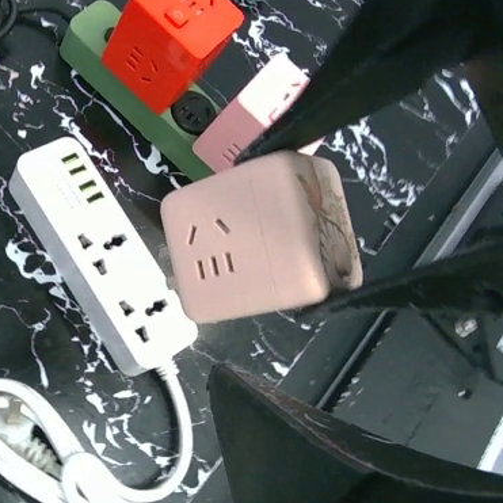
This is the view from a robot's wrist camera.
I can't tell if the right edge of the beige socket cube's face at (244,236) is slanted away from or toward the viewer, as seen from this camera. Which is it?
Toward
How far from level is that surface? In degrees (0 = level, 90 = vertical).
62°
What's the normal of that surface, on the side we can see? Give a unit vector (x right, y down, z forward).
[-0.41, 0.02, -0.91]
